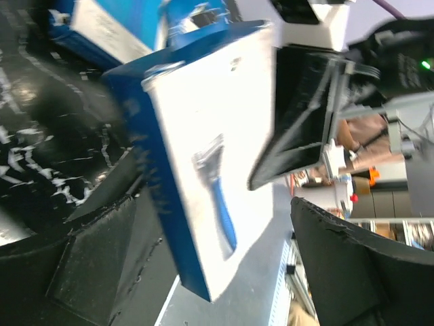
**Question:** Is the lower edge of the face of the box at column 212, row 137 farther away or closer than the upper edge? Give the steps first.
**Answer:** Normal (right, down, forward): x=0.80, y=0.28, z=-0.53
Result: farther away

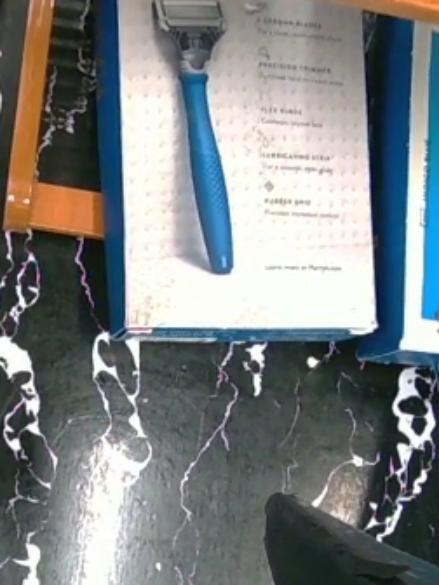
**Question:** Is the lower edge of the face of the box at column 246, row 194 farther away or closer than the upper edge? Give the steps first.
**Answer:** Normal (right, down, forward): x=0.31, y=-0.20, z=-0.93
Result: closer

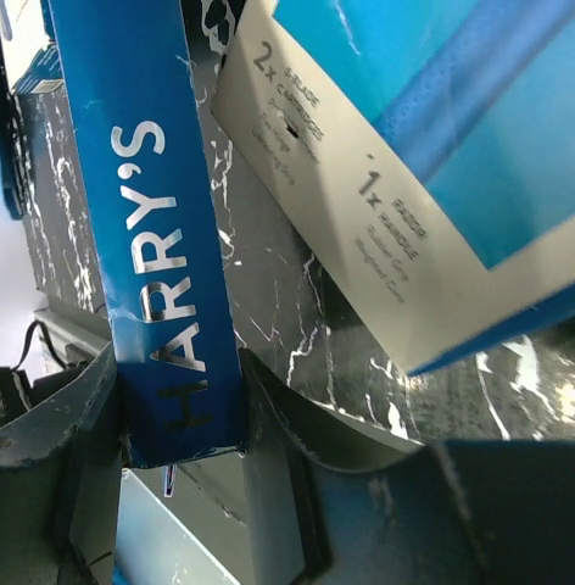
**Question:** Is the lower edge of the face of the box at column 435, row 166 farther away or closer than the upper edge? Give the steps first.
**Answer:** Normal (right, down, forward): x=-0.74, y=0.28, z=-0.61
Result: farther away

